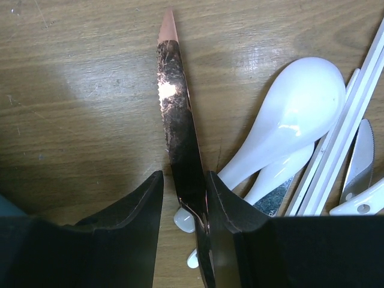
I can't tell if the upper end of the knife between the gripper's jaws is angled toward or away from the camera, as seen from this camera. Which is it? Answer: Toward
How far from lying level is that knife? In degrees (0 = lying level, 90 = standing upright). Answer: 5°
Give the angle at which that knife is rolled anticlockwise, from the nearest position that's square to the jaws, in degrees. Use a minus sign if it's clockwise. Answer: 12
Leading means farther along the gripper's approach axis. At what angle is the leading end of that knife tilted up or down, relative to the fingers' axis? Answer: Up by 50°
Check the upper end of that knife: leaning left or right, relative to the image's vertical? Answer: Left
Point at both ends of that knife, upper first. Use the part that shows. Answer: (158, 10) and (210, 287)
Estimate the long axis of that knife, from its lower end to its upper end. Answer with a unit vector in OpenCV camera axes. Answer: x=-0.18, y=-0.97, z=-0.17
